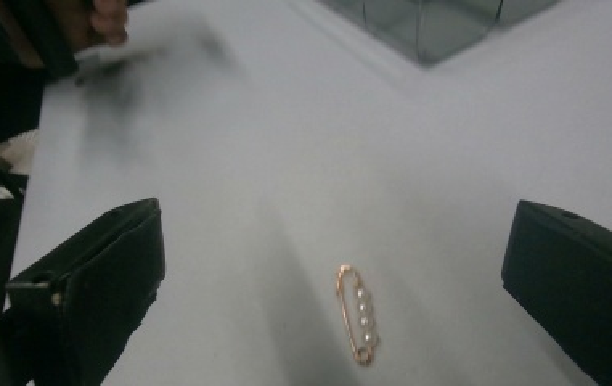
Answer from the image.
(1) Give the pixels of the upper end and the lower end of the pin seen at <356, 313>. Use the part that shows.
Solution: <346, 265> and <368, 365>
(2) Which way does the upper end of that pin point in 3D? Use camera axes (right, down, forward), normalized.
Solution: [-0.12, -0.75, 0.65]
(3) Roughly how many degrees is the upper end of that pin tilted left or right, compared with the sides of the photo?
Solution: 12° left
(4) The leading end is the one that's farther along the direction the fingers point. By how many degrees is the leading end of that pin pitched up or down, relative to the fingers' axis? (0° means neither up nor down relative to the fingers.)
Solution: 31° up
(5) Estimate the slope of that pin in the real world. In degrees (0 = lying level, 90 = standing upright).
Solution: 1°
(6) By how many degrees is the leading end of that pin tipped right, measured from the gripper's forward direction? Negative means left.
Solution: -7
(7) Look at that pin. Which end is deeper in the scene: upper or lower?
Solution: The upper end
